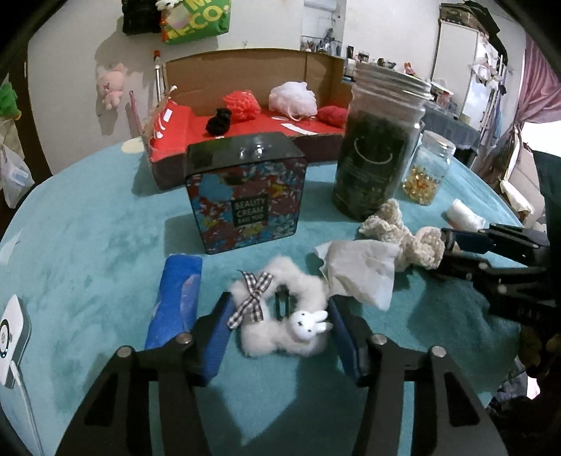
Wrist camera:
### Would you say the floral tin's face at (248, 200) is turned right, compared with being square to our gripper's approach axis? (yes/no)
yes

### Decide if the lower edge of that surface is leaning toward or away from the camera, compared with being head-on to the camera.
away

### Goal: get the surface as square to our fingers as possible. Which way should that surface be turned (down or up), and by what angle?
turn it 36° up

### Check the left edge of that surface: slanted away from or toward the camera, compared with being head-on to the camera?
toward

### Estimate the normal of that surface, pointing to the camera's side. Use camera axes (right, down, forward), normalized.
[0.34, 0.69, -0.64]

